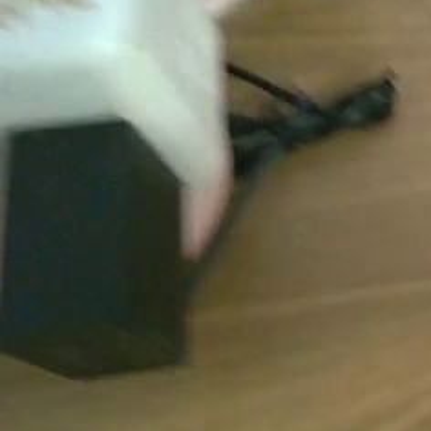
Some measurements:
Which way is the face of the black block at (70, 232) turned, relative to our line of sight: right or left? left
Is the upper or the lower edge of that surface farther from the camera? upper
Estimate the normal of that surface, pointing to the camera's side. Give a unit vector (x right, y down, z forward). x=-0.14, y=-0.41, z=-0.90
